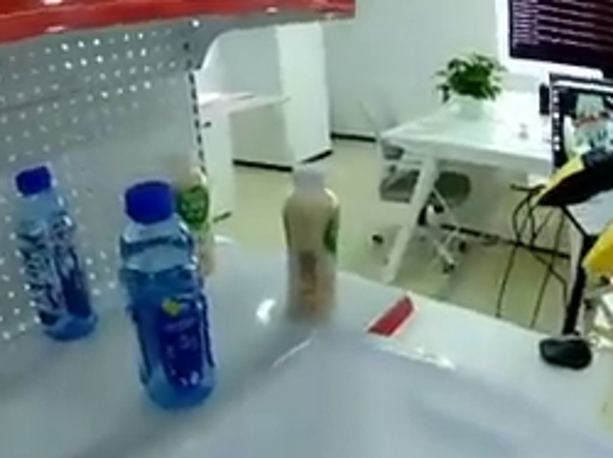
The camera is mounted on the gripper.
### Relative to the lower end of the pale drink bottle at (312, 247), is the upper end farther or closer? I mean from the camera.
Closer

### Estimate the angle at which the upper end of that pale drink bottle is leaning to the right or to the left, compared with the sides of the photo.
0 degrees

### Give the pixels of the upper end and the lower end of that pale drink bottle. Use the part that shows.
(311, 170) and (310, 324)

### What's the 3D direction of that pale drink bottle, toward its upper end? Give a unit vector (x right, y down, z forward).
[0.00, -0.94, -0.35]

